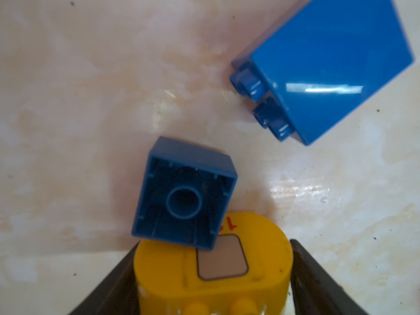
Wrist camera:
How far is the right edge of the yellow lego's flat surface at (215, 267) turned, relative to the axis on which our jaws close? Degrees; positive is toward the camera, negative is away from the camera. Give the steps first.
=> Normal (right, down, forward): x=0.03, y=-0.90, z=-0.44
Line between the fingertips: x=1.00, y=0.00, z=-0.03
Result: -2
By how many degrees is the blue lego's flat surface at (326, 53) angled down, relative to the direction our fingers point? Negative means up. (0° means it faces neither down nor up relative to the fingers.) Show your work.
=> Normal (right, down, forward): x=0.05, y=0.37, z=-0.93
Fingers: x=0.03, y=-0.53, z=0.85
Result: -10
